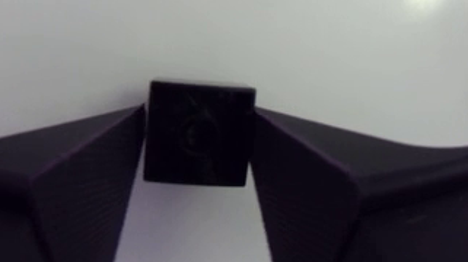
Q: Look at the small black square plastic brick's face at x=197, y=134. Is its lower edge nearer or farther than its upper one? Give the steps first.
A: Normal (right, down, forward): [0.08, 0.29, -0.95]
Result: Farther
